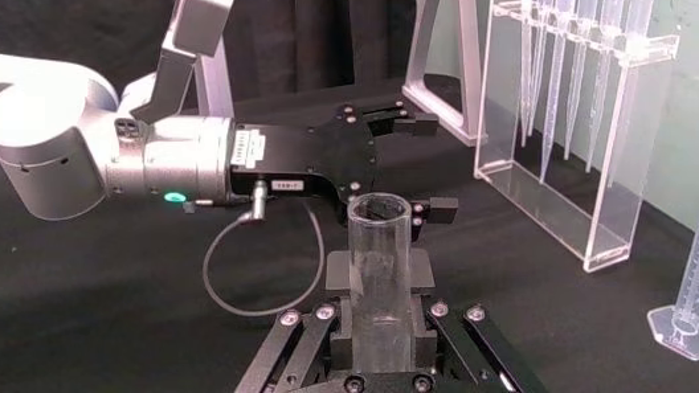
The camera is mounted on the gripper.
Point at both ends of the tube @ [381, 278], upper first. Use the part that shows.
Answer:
[381, 193] and [382, 373]
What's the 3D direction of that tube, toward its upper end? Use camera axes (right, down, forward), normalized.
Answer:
[-0.01, -0.97, -0.23]
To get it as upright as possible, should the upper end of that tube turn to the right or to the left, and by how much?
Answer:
Turn it to the right by 1 degree.
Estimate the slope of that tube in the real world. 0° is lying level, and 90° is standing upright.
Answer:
69 degrees.
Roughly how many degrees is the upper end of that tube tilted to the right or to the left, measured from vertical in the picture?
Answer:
0 degrees.
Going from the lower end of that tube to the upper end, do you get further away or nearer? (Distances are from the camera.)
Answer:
Nearer.
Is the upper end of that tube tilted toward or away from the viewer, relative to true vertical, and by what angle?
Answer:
Away from the viewer by 21 degrees.
